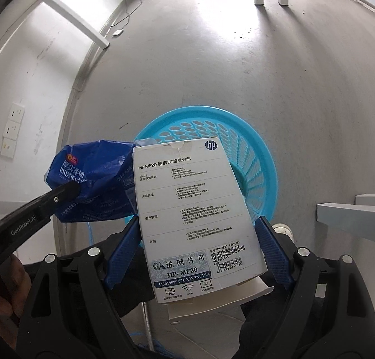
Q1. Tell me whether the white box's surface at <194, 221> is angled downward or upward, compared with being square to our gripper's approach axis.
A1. upward

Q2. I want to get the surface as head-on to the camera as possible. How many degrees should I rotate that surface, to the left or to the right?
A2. turn it 4 deg to the left

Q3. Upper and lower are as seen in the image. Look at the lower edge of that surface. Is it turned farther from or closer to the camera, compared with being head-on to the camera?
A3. closer to the camera

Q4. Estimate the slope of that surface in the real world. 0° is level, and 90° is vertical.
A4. 28 deg

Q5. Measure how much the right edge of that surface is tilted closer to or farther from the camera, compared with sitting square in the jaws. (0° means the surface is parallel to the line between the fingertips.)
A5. 5 deg farther from the camera

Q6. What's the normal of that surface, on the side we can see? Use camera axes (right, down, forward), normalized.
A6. [0.03, -0.41, -0.91]

